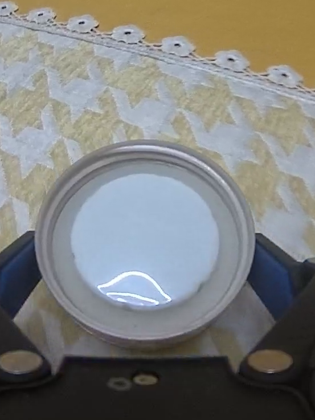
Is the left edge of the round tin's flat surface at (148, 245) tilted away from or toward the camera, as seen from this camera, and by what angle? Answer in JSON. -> {"direction": "away", "degrees": 2}
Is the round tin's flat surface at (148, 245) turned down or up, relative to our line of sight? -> Up
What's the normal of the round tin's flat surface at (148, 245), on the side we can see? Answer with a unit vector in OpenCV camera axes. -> x=-0.01, y=-0.37, z=-0.93
